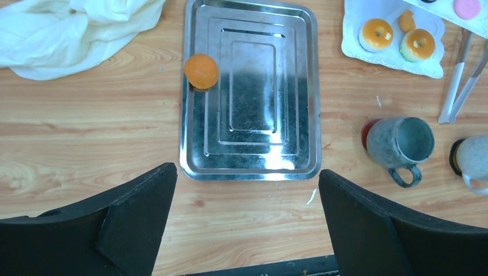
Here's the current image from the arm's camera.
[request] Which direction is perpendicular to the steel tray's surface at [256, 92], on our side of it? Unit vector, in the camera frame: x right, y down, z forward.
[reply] (0.17, -0.12, -0.98)
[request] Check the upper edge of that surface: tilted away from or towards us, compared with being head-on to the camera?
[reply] Away.
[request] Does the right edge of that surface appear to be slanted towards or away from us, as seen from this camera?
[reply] Away.
